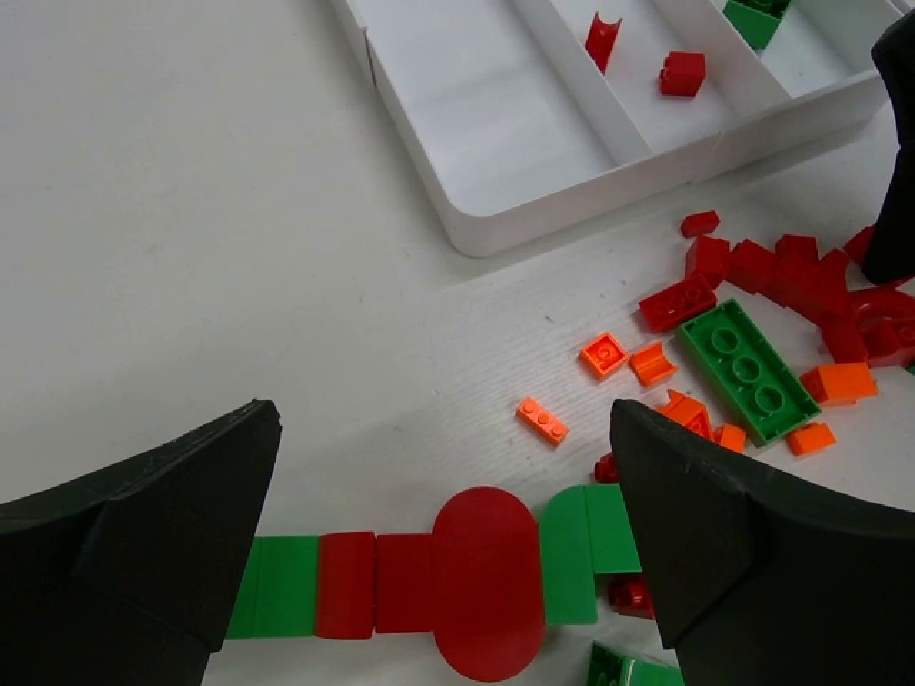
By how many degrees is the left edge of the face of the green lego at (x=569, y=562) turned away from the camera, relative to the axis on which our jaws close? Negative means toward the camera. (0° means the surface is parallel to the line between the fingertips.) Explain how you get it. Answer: Normal (right, down, forward): (0.03, -0.38, -0.92)
Line between the fingertips: (1.00, -0.01, -0.01)
Result: -3
